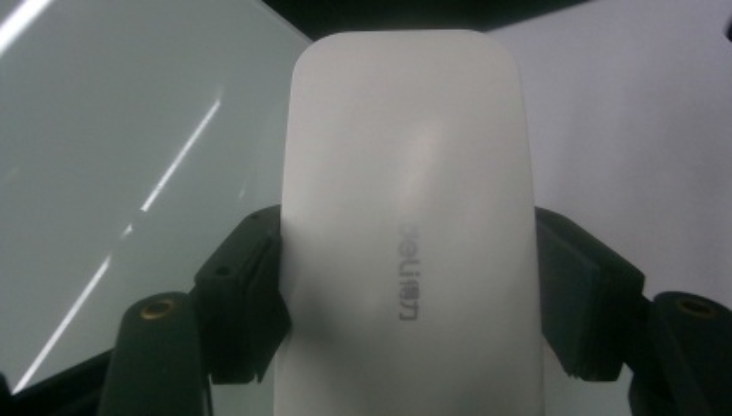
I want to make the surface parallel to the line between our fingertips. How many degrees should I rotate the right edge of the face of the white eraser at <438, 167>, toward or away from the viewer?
Turn it away from the viewer by 4 degrees.
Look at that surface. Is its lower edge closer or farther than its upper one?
Closer.
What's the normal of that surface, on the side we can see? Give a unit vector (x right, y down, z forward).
[-0.06, -0.19, -0.98]
